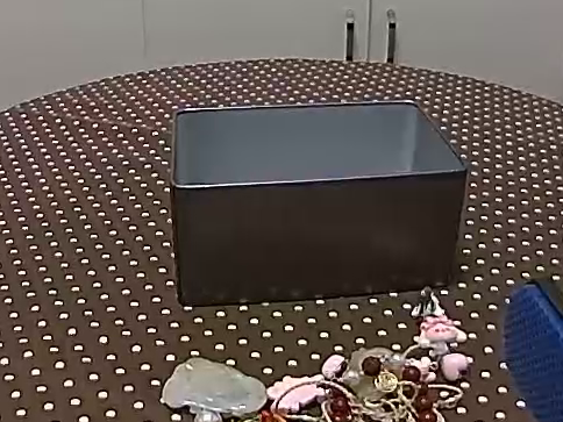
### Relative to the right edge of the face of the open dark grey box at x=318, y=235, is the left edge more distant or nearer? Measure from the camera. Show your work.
Normal (right, down, forward): [0.13, 0.49, -0.86]
Result: Nearer

